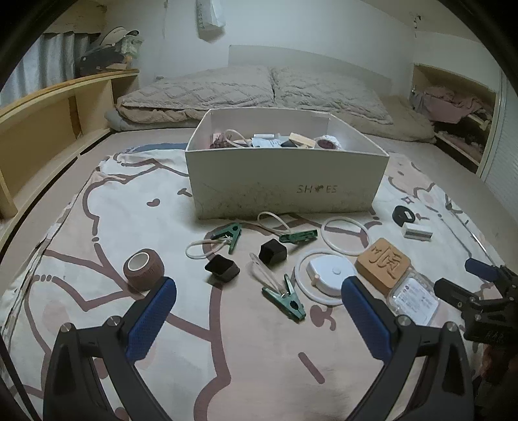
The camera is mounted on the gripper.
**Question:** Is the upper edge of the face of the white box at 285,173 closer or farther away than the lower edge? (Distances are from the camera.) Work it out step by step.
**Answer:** Normal (right, down, forward): [0.10, 0.65, -0.75]
Result: closer

